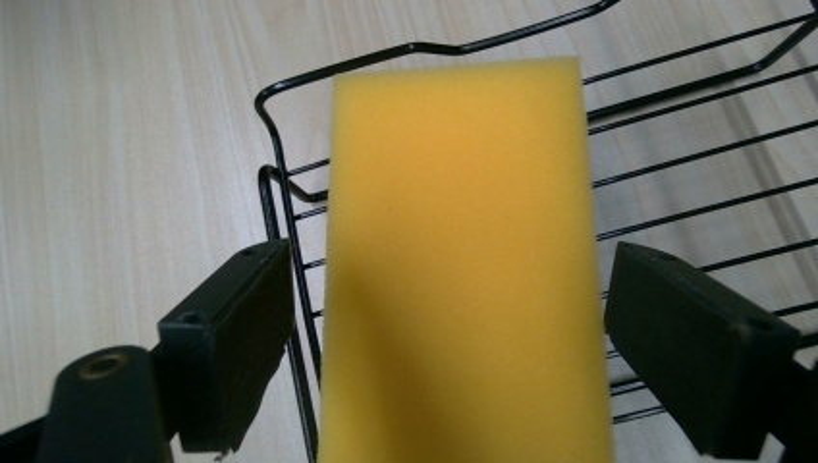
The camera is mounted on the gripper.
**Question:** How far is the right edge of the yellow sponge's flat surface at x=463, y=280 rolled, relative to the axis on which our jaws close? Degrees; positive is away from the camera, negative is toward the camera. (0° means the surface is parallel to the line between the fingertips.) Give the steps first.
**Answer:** Normal (right, down, forward): x=-0.12, y=-0.22, z=-0.97
Line between the fingertips: x=1.00, y=0.01, z=0.01
Result: -7

